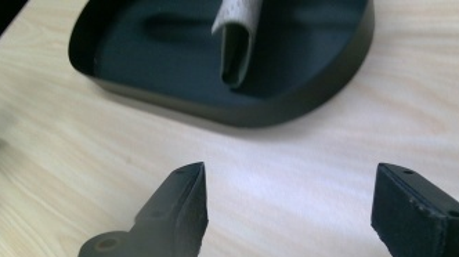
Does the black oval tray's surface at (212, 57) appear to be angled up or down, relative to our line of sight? Up
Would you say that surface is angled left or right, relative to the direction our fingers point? Left
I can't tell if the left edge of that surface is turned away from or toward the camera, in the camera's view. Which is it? Away
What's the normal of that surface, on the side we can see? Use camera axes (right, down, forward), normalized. x=-0.47, y=-0.45, z=-0.76
